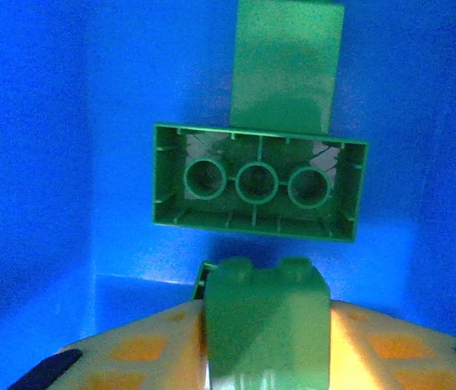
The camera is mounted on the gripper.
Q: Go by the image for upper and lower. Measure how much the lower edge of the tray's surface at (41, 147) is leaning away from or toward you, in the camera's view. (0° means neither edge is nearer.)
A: Away by 4°
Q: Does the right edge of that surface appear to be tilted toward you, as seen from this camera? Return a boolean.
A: False
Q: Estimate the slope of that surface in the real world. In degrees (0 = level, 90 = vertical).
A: 82°
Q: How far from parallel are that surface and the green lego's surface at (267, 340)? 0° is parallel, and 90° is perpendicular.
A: 80°
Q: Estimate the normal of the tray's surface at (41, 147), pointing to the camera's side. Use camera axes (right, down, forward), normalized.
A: x=0.97, y=0.10, z=-0.24
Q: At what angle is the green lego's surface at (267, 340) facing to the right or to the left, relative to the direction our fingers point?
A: Right by 2°
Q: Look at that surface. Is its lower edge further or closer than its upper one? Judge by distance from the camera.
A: Further
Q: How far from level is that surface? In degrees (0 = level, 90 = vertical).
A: 6°
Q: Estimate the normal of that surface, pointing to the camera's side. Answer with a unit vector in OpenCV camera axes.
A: x=-0.08, y=0.12, z=-0.99
